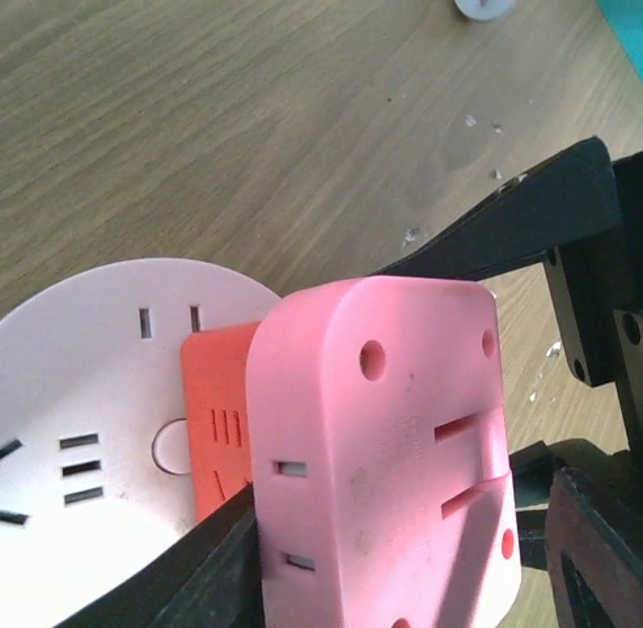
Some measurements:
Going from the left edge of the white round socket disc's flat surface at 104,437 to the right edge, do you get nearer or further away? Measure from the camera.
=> further away
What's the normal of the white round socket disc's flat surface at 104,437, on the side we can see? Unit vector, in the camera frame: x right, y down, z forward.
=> x=0.52, y=-0.08, z=-0.85
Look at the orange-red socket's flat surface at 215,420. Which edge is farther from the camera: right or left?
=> left
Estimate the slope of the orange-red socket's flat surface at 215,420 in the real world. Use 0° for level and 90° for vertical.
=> 86 degrees
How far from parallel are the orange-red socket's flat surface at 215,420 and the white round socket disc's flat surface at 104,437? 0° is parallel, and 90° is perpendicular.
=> 86 degrees
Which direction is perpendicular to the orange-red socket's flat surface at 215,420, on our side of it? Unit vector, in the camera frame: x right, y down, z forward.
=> x=-0.81, y=0.03, z=-0.59
